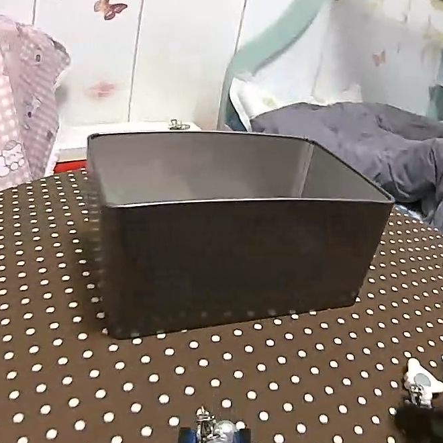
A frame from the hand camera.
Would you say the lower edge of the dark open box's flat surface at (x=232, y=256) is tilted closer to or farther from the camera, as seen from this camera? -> Farther from the camera
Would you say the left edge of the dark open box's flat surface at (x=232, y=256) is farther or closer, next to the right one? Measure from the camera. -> Closer
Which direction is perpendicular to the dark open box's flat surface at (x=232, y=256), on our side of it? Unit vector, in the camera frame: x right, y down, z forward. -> [0.35, 0.48, -0.80]
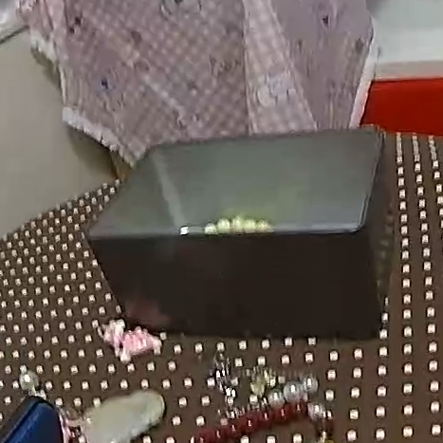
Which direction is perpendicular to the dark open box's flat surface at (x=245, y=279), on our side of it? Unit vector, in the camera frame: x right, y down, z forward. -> [-0.30, 0.58, -0.76]
